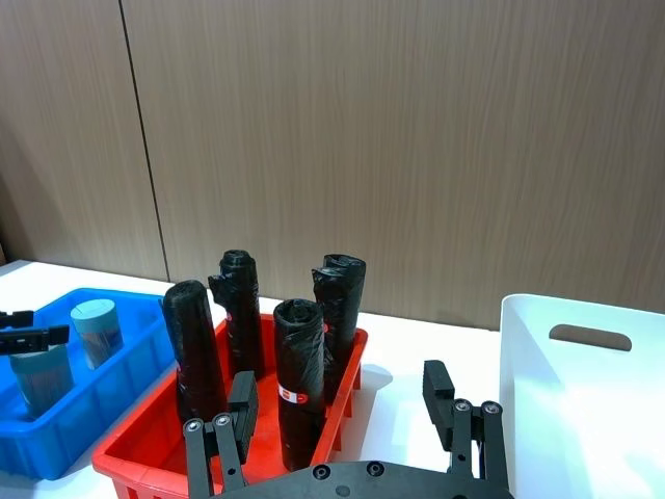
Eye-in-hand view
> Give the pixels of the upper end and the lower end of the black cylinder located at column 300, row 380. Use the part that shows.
column 300, row 299 and column 299, row 470
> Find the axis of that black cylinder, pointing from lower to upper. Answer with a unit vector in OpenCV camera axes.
(0.04, -0.94, -0.35)
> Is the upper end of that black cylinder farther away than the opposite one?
no
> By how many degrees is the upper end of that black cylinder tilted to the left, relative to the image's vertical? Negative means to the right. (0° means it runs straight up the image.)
0
